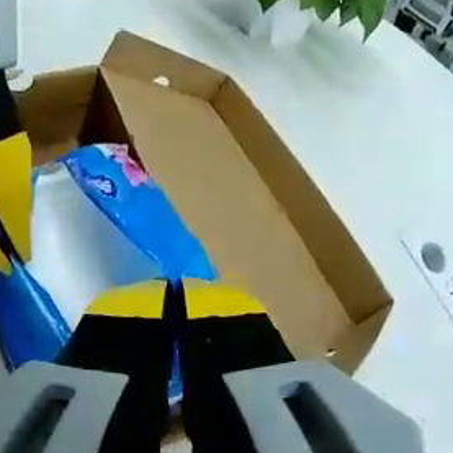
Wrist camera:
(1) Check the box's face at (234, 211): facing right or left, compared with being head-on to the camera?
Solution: Right
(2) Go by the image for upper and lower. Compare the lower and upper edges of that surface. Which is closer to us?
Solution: Lower
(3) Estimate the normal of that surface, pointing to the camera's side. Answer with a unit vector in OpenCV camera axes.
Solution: [0.63, -0.57, -0.52]
